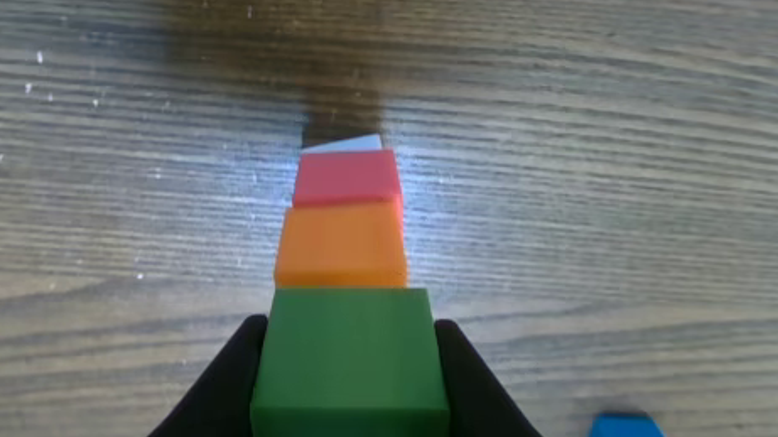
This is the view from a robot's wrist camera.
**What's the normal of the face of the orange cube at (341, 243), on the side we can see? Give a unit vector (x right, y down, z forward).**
[-0.01, -0.83, -0.56]

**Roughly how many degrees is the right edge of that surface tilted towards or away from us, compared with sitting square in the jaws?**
0 deg

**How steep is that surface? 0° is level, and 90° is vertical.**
84 deg

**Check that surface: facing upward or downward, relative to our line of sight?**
Upward

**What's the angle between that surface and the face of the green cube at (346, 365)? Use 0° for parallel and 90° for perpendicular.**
3 deg

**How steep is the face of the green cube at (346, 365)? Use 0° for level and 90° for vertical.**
87 deg

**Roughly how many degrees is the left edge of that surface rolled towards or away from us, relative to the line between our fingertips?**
1 deg towards us

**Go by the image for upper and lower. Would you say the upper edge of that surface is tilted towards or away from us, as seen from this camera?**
Away from us

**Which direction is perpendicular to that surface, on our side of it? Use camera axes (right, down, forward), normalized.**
[0.02, -0.85, -0.52]

